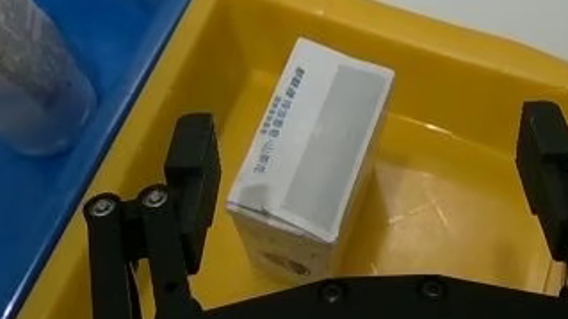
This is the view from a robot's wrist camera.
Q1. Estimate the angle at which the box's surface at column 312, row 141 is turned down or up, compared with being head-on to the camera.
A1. up by 19 degrees

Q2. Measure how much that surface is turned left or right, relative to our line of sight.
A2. left by 1 degree

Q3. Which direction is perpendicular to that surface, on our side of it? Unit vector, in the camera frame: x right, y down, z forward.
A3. x=-0.06, y=-0.30, z=-0.95

